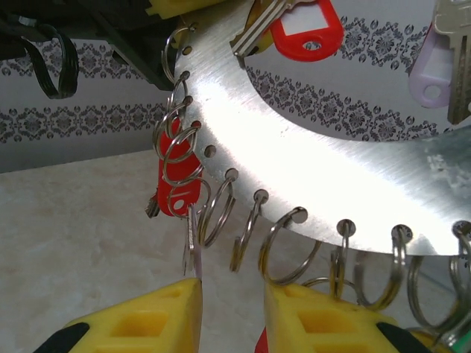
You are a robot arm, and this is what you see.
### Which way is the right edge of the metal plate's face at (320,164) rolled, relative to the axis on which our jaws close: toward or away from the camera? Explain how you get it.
Normal (right, down, forward): [-0.38, -0.29, -0.88]
Line between the fingertips: [1.00, 0.00, 0.01]
Result: toward the camera

